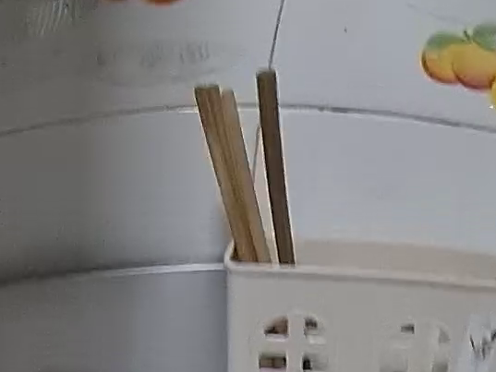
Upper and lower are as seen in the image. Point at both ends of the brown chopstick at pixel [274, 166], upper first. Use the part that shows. [265, 68] and [287, 265]
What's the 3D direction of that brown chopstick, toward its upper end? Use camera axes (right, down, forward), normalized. [-0.17, -0.87, -0.46]
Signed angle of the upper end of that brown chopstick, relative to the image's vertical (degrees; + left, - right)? 6
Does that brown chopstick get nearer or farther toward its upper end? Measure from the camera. nearer
